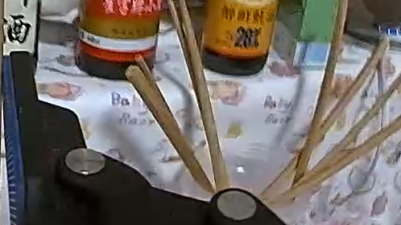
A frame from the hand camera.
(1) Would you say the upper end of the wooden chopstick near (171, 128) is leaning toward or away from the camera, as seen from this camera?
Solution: Toward
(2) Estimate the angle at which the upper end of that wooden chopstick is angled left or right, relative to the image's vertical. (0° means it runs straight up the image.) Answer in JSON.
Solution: {"direction": "left", "degrees": 31}
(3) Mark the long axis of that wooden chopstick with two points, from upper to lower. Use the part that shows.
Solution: (130, 62) and (210, 194)
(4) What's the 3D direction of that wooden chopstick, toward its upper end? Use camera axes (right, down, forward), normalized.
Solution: x=-0.34, y=-0.61, z=-0.71
